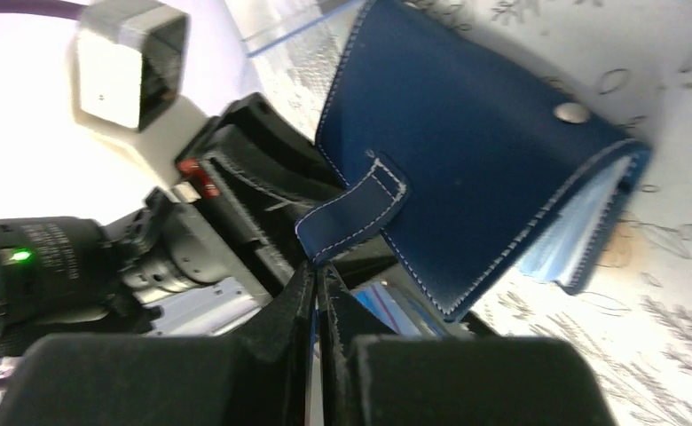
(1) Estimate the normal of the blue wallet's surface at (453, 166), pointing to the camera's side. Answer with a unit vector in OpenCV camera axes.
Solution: x=-0.79, y=0.05, z=-0.60
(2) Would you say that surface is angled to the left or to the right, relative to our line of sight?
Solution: to the left
